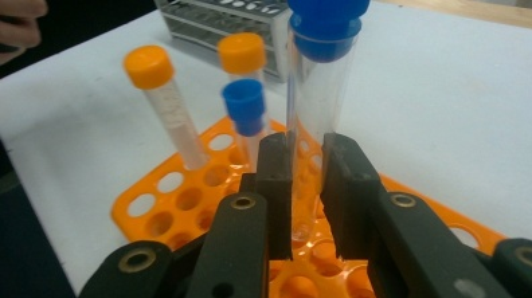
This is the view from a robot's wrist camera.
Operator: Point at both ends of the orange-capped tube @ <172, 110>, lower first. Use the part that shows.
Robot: <200, 167> and <140, 47>
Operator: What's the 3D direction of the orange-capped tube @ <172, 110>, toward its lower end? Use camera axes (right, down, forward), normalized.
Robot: (0.10, 0.61, 0.79)
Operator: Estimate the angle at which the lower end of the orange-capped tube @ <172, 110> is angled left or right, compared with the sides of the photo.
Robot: 27 deg right
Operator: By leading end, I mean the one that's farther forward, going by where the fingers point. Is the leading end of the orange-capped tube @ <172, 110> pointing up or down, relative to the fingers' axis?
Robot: down
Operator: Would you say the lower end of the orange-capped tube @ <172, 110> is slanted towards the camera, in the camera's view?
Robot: no
